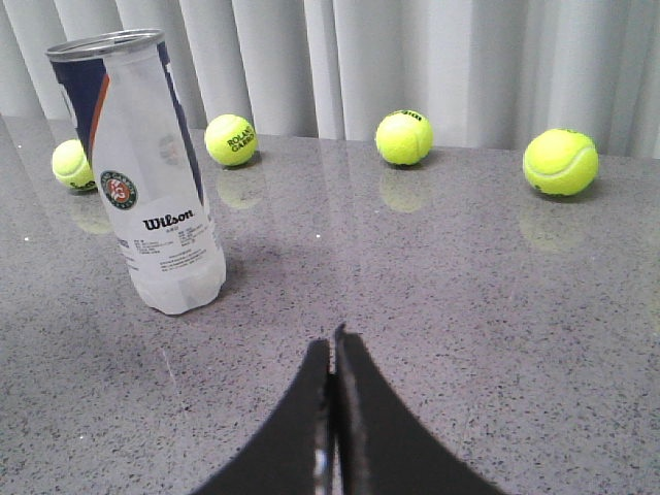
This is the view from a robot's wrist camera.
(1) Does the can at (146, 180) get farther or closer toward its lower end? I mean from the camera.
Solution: Farther
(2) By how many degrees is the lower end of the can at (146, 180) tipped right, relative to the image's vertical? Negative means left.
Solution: 18
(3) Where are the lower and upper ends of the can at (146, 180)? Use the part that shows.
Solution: (188, 310) and (99, 34)
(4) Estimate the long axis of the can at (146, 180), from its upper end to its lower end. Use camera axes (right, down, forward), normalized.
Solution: (0.10, 0.83, 0.55)
